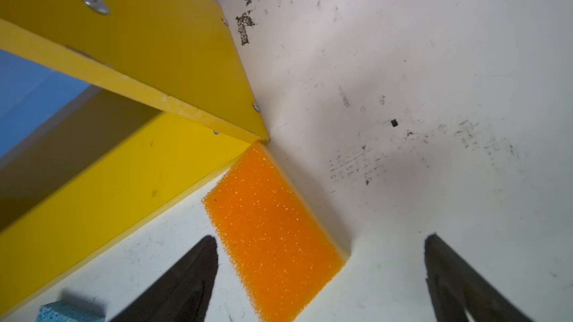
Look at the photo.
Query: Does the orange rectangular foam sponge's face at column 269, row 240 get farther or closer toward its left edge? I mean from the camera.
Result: farther
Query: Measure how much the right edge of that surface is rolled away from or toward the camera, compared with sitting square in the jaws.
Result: toward the camera by 21 degrees
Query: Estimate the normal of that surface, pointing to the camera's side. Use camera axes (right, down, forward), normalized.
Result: (-0.49, -0.13, -0.86)
